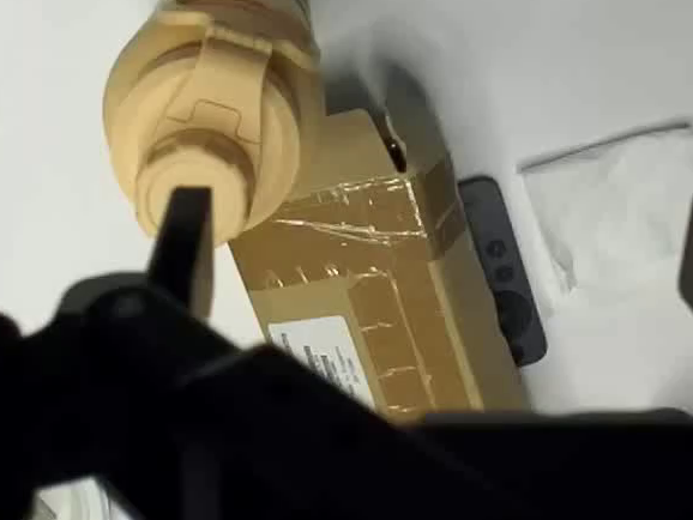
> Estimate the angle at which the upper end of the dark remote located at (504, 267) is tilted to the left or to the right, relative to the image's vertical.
Left by 17 deg
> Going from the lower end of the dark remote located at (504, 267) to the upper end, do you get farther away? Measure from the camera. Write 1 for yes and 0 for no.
0
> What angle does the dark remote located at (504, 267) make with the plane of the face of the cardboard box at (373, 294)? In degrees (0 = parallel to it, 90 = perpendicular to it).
1 deg
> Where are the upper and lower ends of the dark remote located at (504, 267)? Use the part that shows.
(475, 176) and (533, 363)
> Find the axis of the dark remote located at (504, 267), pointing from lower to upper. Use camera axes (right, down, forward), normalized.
[-0.31, -0.85, -0.43]
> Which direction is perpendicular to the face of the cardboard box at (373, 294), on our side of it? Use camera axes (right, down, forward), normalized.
[-0.24, 0.49, -0.83]
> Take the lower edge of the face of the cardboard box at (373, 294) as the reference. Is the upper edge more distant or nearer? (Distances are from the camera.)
Nearer
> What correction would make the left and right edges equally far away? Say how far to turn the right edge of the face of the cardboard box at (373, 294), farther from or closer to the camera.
Turn it farther from the camera by 15 deg
